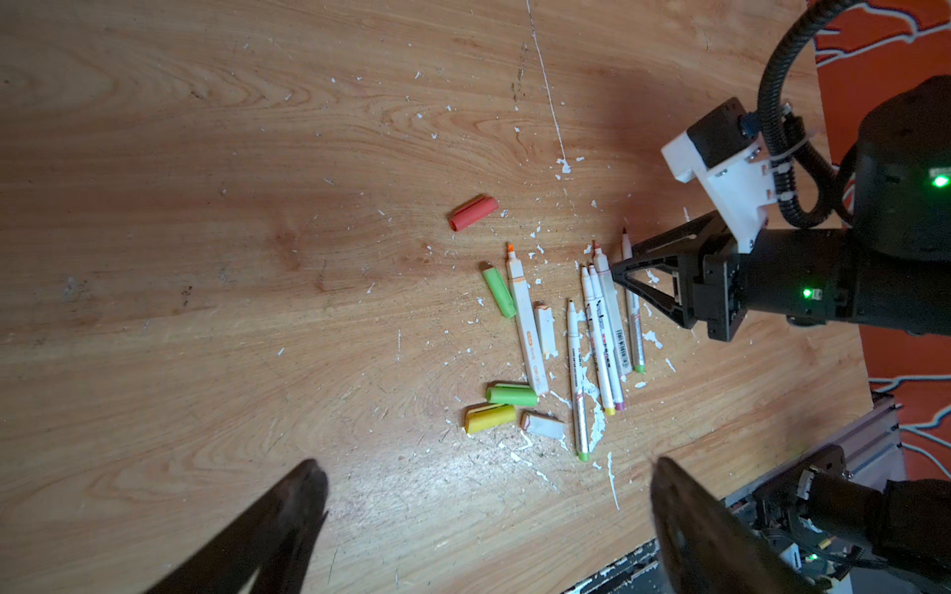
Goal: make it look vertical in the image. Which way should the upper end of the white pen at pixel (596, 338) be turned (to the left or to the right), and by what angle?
turn it right by 10°
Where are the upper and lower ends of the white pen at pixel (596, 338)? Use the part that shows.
(583, 266) and (610, 415)
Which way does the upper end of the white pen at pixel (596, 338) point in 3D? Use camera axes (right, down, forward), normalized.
(-0.18, -0.98, 0.01)
